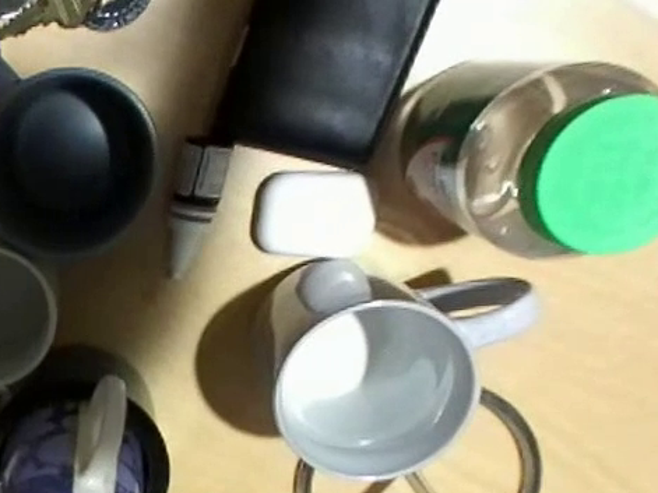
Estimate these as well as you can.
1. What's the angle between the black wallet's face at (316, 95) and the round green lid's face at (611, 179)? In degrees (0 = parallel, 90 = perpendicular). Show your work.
Normal (right, down, forward): [0.13, 0.26, -0.96]
Other normal: [0.17, 0.21, -0.96]
Result: 3°
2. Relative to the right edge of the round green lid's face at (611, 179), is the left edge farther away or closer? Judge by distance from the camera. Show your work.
Normal (right, down, forward): [0.17, 0.21, -0.96]
Result: Closer
